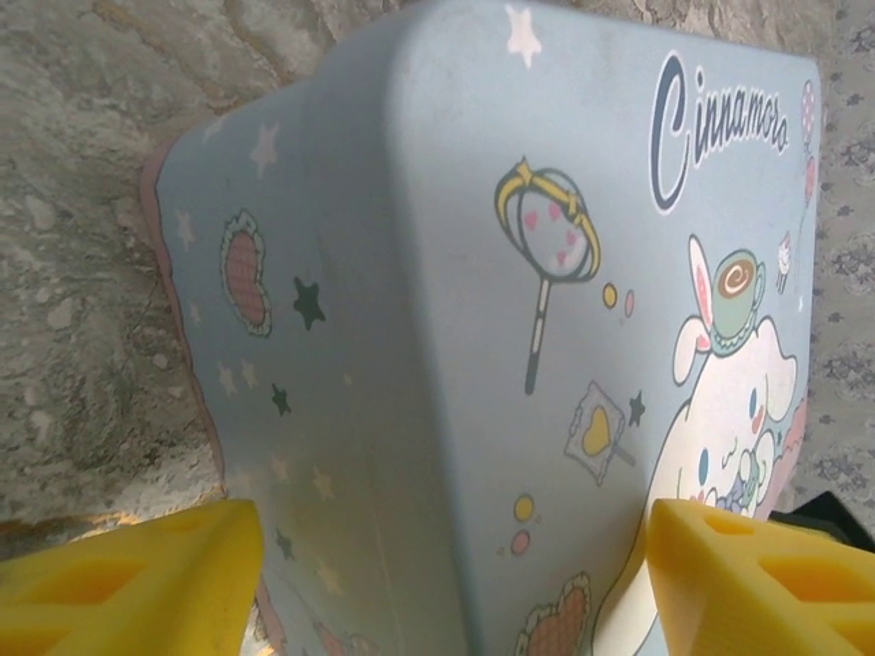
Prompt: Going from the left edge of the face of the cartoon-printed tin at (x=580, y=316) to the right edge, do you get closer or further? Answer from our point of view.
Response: Further

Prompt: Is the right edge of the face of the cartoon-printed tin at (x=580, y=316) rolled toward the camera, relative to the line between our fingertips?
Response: No

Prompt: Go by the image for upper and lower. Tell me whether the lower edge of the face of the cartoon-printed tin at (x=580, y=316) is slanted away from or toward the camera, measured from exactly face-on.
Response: Away from the camera

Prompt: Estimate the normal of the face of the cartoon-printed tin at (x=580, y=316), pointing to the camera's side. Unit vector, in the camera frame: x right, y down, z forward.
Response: x=0.70, y=0.09, z=-0.71

